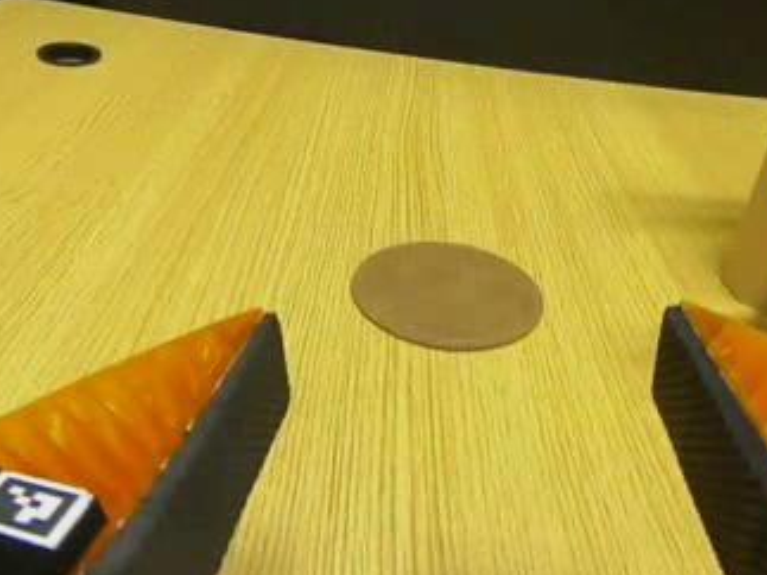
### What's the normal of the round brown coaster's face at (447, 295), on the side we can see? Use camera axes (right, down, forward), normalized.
x=0.12, y=-0.77, z=-0.62

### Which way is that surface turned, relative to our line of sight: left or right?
right

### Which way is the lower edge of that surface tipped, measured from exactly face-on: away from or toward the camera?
toward the camera

